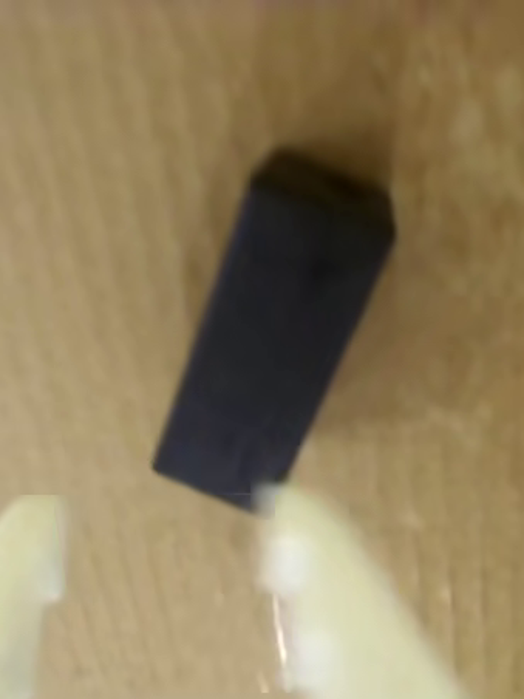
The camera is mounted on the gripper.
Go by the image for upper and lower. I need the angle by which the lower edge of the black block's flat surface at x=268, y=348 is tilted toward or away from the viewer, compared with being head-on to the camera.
away from the viewer by 16°
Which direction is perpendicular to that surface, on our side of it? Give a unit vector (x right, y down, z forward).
[-0.08, 0.28, -0.96]
